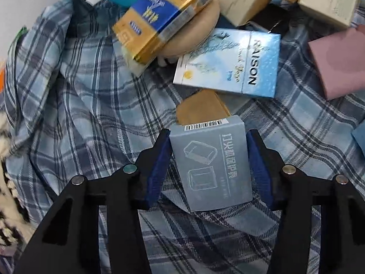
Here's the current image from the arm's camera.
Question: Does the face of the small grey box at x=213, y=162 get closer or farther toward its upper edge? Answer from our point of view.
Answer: closer

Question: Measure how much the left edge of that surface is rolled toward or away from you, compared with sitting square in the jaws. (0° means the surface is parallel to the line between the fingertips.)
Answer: away by 3°

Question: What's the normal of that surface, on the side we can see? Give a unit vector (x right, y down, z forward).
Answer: (-0.18, 0.29, -0.94)

